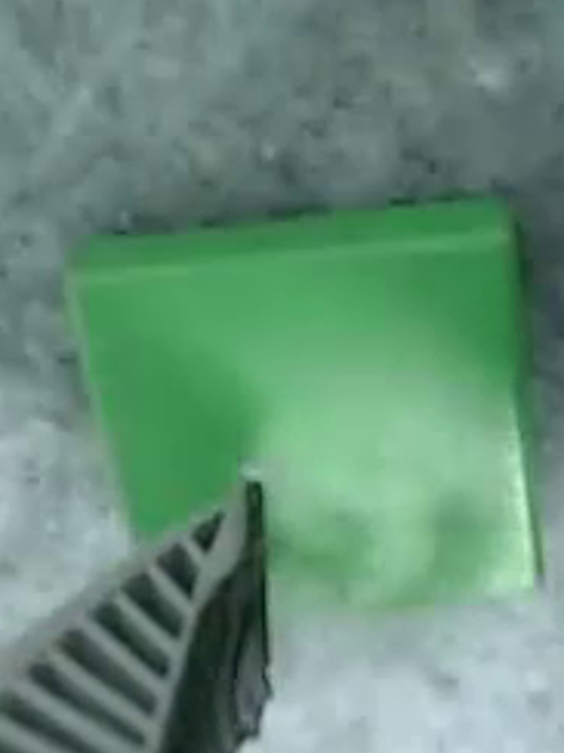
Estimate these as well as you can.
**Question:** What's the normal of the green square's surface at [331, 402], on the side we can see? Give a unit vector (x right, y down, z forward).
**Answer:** [-0.08, 0.48, -0.87]

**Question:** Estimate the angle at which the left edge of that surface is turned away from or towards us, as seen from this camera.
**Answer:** Away from us by 3 degrees.

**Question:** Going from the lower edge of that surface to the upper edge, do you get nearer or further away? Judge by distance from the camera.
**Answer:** Nearer.

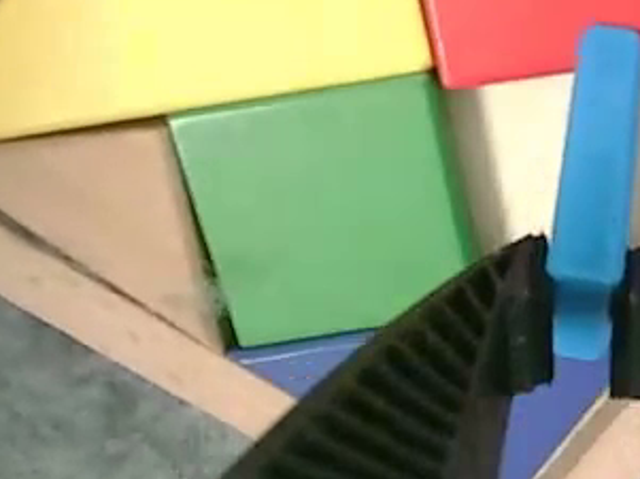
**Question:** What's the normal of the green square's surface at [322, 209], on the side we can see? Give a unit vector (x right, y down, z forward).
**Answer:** [-0.27, 0.39, -0.88]

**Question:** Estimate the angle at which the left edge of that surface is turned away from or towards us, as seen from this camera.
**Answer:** Away from us by 17 degrees.

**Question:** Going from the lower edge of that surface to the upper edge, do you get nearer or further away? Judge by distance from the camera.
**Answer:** Nearer.

